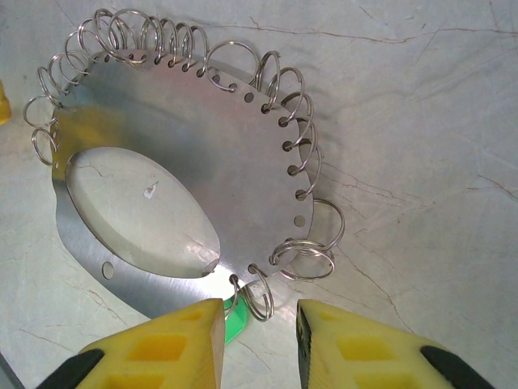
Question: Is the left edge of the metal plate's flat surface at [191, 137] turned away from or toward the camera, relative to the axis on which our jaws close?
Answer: Away

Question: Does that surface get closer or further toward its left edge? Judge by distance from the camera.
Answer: Further

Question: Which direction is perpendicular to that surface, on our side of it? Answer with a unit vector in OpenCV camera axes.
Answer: x=-0.49, y=0.04, z=-0.87

